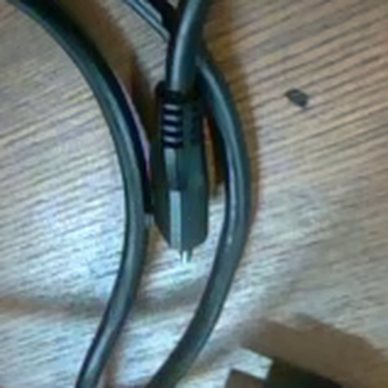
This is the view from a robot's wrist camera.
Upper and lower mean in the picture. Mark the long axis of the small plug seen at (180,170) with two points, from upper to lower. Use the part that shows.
(180,85) and (180,257)
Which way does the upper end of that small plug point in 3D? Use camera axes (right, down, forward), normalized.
[-0.01, -0.77, -0.63]
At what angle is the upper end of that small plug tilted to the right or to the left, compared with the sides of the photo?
0 degrees
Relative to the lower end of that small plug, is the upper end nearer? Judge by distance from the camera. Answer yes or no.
Yes
